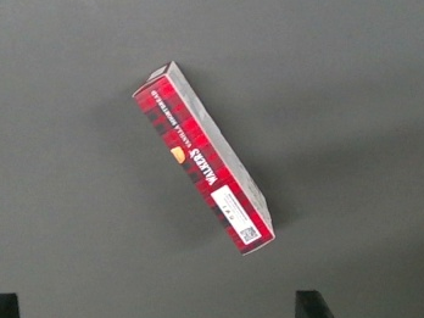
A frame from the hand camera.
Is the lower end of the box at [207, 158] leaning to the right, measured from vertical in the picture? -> yes
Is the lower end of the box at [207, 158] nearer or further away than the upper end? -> further away
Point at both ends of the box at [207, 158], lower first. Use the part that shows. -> [264, 244] and [151, 73]
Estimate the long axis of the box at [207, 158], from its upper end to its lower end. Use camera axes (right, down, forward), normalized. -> (0.52, 0.80, 0.31)
